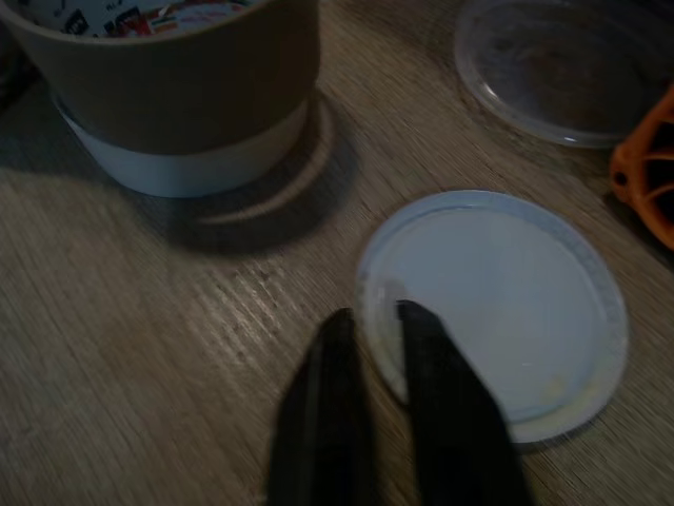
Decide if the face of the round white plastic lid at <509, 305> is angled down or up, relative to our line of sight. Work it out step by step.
Normal (right, down, forward): (-0.01, -0.48, -0.88)
Result: up
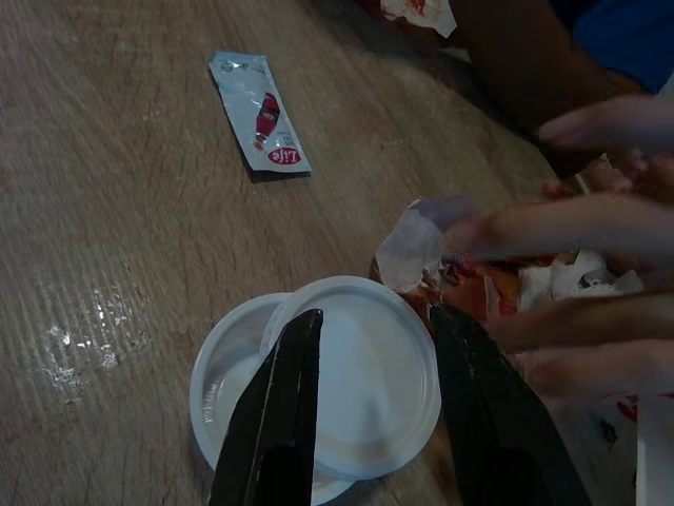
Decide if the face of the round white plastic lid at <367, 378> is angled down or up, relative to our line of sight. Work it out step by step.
Normal (right, down, forward): (0.42, -0.44, -0.79)
Result: up
